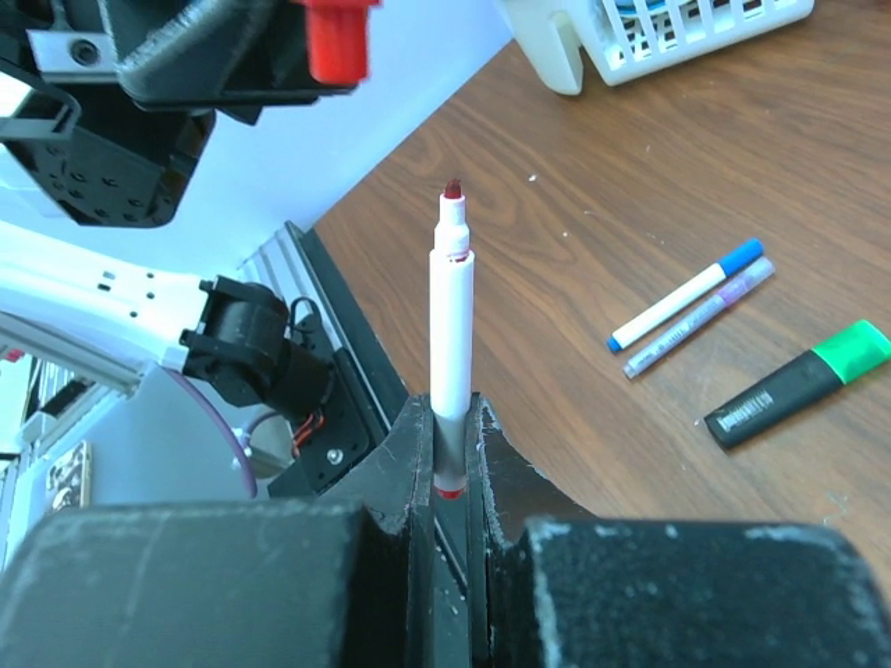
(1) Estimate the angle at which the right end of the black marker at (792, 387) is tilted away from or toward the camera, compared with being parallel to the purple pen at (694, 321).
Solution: 5° toward the camera
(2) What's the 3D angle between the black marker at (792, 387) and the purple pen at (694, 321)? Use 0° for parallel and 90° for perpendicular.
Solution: 6°
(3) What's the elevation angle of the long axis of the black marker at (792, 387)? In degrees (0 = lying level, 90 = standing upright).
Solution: 3°
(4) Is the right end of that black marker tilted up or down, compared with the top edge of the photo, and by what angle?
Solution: 31° up
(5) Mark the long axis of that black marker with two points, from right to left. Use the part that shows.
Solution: (882, 333) and (713, 436)
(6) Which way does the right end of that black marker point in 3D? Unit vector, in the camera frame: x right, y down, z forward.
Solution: x=0.78, y=-0.58, z=-0.24
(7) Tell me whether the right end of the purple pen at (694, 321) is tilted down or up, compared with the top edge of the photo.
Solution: Up
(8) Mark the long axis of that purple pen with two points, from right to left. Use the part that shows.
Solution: (771, 263) and (624, 374)
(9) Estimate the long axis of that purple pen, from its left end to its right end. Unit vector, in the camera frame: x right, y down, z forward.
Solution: x=0.77, y=-0.62, z=-0.14
